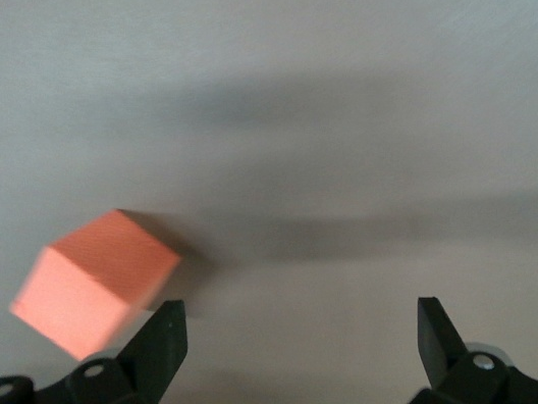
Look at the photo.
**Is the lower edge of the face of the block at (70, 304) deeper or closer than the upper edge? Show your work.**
Normal (right, down, forward): (-0.32, 0.35, -0.88)
Result: Deeper.

